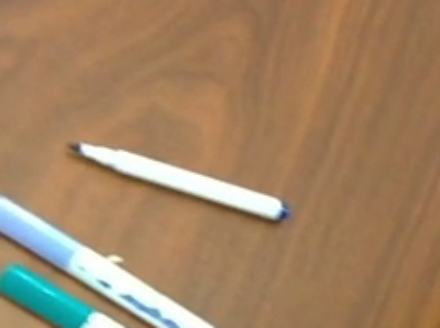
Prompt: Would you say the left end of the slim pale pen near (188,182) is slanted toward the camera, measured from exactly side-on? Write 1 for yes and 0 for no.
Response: 1

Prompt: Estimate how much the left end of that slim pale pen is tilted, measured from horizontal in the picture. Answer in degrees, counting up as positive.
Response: 17

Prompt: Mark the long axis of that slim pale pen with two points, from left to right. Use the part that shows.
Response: (70,145) and (289,214)

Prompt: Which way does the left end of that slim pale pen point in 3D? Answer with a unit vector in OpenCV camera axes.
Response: [-0.94, -0.28, -0.20]

